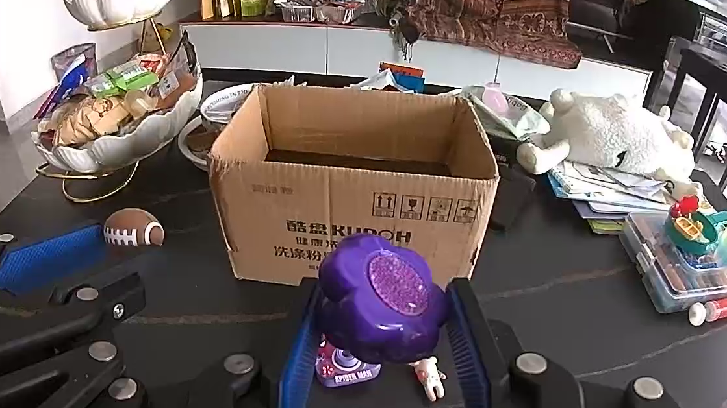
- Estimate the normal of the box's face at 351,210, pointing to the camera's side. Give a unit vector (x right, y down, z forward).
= [-0.10, 0.64, -0.76]
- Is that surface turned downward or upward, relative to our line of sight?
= downward
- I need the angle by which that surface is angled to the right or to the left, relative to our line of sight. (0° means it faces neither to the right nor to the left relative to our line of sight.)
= to the left by 9 degrees
